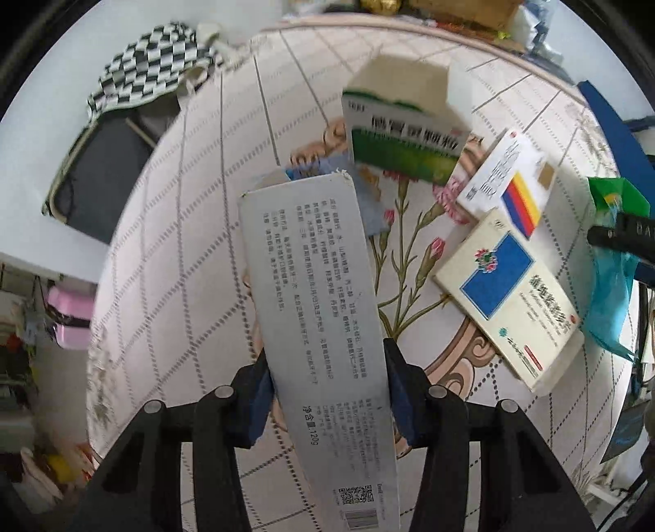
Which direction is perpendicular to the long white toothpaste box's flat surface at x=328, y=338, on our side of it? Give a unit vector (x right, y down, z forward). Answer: (-0.04, -0.05, -1.00)
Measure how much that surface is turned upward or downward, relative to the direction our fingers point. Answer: Upward by 16 deg.
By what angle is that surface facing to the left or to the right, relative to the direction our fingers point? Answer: To the left by 2 deg.
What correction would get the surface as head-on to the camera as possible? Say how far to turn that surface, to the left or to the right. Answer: Turn it to the right by 2 deg.
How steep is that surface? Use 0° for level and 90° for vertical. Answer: 14 deg.
